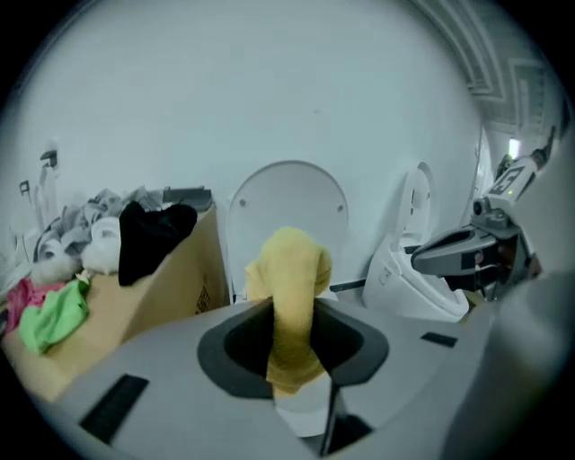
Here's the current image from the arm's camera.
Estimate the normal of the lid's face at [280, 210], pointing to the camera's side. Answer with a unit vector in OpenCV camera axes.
x=0.21, y=0.34, z=-0.92

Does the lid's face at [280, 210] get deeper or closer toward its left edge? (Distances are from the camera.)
Closer

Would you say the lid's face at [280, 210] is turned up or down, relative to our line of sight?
Down

